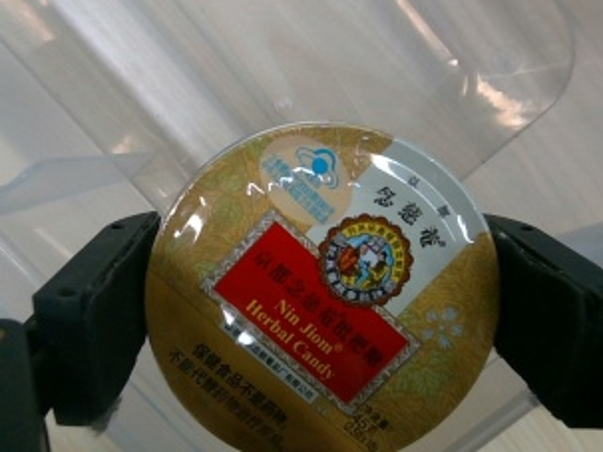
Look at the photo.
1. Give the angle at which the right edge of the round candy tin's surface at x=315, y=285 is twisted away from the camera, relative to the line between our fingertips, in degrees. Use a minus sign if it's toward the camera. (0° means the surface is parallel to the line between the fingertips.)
2
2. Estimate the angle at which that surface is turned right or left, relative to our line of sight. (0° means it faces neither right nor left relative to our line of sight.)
Right by 7 deg
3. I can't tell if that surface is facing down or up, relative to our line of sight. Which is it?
Down
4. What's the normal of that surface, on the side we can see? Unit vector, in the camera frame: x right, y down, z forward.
x=0.09, y=0.14, z=-0.99
